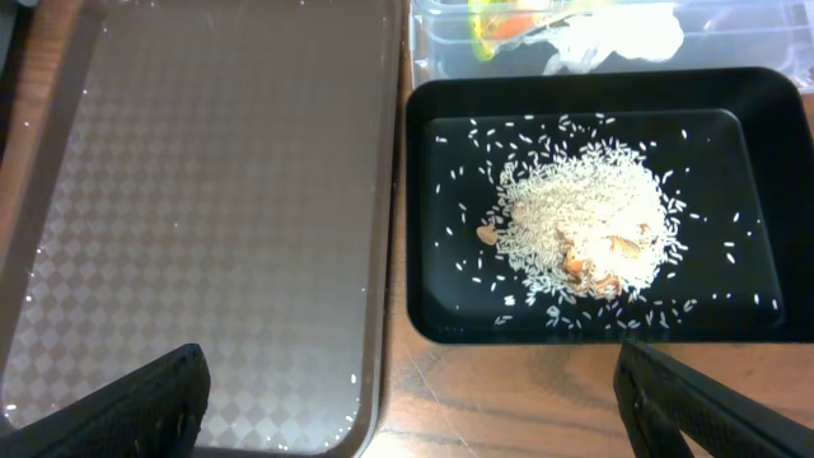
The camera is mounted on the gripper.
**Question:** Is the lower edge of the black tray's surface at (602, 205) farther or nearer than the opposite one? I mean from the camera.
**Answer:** nearer

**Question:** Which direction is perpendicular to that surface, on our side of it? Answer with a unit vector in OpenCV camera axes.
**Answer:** x=-0.06, y=-0.24, z=-0.97

